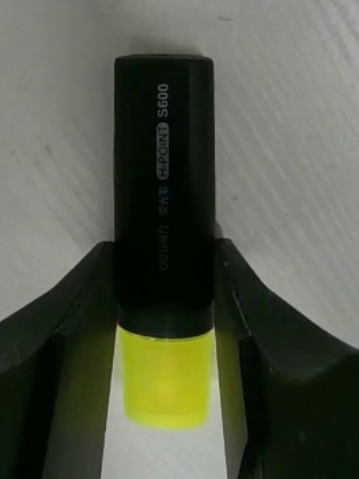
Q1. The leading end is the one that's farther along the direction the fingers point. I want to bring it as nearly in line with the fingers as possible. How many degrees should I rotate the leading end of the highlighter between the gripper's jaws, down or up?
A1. Turn it 52° down.

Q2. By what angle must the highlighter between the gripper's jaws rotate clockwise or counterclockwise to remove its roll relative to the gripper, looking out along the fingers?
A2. Turn it 1° clockwise.

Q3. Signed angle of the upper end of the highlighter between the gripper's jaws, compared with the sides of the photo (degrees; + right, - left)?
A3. -2

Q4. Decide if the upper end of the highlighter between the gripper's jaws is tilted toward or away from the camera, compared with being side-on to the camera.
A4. Toward.

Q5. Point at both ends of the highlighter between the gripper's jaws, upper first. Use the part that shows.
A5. x=156, y=55 and x=171, y=429

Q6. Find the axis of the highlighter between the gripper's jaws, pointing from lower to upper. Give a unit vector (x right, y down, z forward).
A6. (-0.03, -0.95, -0.31)

